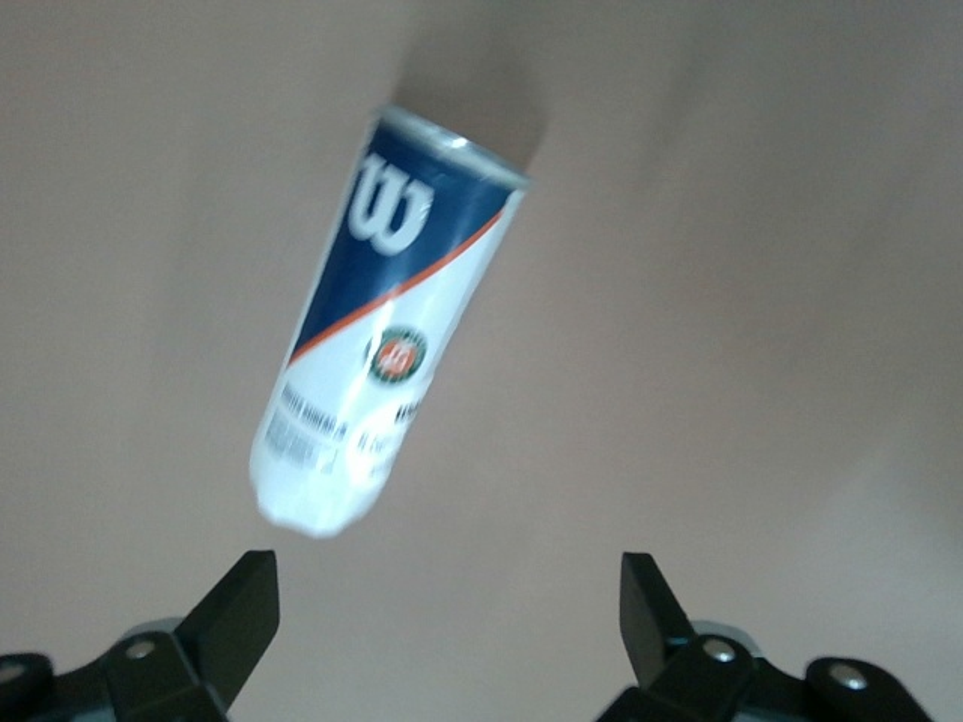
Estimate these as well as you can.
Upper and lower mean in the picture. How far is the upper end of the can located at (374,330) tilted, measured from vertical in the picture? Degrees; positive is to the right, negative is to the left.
23
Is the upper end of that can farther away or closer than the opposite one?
closer
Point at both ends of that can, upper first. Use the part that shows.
(458,134) and (291,529)
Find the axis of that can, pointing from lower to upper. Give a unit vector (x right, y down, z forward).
(0.42, -0.83, -0.36)
